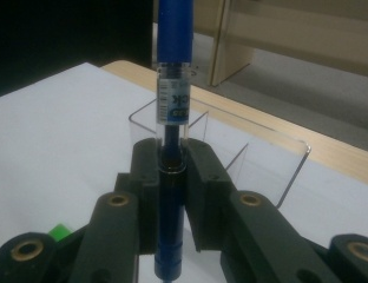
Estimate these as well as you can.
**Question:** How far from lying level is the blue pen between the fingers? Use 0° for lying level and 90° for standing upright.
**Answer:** 62°

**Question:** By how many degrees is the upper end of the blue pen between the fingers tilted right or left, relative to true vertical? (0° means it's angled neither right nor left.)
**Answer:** 4° left

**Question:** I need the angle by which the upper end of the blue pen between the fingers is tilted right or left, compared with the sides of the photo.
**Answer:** 1° right

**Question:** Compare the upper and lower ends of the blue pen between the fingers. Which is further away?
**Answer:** lower

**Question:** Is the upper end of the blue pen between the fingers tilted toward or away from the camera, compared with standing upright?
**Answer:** away

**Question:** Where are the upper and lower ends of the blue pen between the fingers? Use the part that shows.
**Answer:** (174,0) and (171,281)

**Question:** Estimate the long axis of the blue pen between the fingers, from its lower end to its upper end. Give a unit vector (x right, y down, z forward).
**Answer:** (0.02, -0.98, -0.20)

